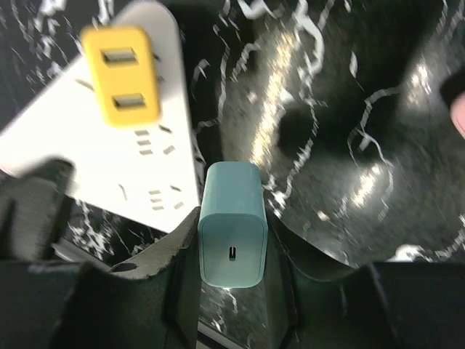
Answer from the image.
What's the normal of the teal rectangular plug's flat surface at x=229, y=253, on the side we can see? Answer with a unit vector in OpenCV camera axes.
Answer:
x=0.00, y=0.35, z=-0.94
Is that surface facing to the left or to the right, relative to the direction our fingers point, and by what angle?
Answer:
0 degrees
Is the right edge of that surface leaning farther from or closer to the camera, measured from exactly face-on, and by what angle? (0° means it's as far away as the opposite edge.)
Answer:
closer by 1 degree
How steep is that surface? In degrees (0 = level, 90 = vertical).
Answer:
27 degrees
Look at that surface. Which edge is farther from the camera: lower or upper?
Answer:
lower
